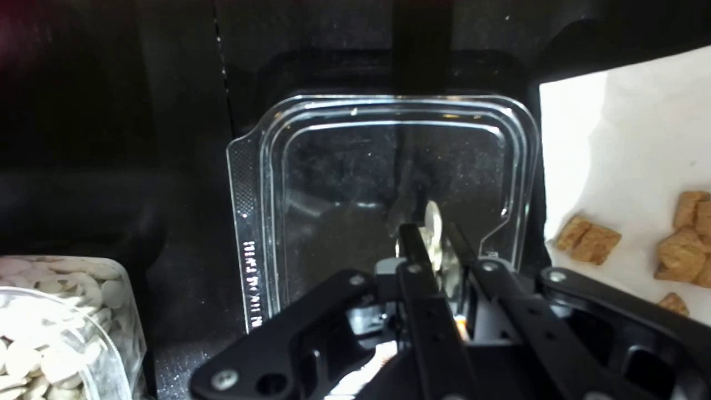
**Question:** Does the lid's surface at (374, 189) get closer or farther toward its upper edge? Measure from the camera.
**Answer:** closer

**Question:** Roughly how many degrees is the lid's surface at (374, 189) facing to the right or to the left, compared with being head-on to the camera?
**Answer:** 7° to the right

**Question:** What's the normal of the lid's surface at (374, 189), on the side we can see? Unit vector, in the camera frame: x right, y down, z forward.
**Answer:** [0.07, 0.35, -0.94]

